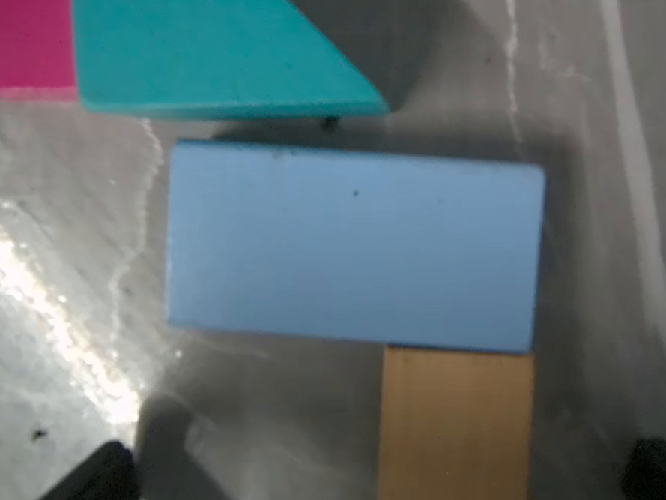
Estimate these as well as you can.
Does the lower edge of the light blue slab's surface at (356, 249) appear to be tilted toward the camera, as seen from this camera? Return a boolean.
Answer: False
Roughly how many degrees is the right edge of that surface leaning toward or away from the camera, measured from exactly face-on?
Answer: 0°
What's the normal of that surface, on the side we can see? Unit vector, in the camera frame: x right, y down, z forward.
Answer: [-0.05, 0.18, -0.98]
